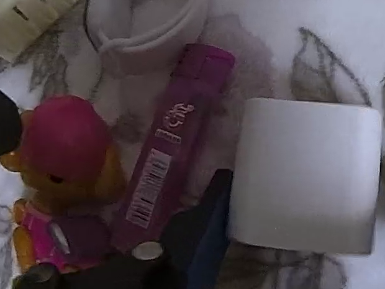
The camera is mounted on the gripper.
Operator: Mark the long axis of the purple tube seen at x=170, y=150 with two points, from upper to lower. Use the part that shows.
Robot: x=215, y=45 and x=131, y=257
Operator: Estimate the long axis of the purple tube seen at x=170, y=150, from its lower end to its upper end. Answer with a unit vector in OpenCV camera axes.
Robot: (0.38, -0.92, 0.09)
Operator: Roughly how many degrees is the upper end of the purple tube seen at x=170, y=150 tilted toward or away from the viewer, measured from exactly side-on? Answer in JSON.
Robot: {"direction": "away", "degrees": 3}
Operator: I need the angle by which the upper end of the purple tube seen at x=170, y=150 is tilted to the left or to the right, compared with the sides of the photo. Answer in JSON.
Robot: {"direction": "right", "degrees": 21}
